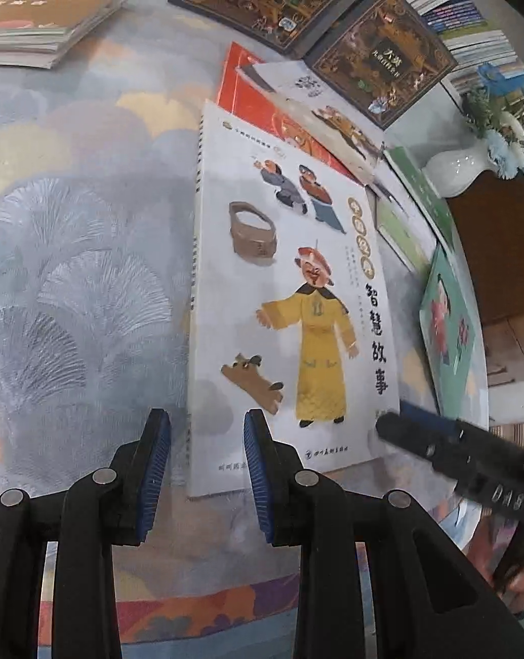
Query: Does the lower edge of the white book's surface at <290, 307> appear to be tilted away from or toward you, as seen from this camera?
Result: Toward
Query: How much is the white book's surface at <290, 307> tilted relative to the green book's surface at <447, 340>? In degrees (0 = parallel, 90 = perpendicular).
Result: 6 degrees
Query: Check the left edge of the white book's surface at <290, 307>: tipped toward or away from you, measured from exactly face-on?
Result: Toward
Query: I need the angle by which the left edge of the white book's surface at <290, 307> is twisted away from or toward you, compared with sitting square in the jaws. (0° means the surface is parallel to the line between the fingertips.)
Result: 25 degrees toward
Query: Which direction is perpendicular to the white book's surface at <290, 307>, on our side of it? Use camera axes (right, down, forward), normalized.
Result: x=0.58, y=-0.21, z=-0.79
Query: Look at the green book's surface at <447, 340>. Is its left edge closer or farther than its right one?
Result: Closer
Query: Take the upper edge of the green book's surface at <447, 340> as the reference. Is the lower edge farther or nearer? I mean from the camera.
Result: Nearer
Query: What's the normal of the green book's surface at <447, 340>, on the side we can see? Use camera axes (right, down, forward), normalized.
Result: x=0.64, y=-0.15, z=-0.75
